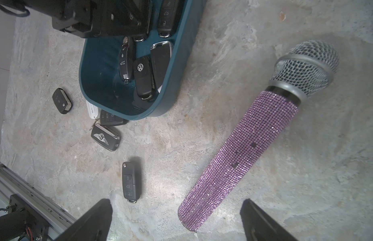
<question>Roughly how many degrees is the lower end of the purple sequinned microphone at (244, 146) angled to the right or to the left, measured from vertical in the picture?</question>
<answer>Left by 38°.</answer>
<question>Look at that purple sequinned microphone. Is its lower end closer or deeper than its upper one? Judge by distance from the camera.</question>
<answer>Deeper.</answer>
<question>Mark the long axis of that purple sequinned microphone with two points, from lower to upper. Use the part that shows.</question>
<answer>(183, 225) and (324, 42)</answer>
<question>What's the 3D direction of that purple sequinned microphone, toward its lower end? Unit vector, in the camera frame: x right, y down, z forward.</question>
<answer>(-0.53, 0.83, 0.19)</answer>
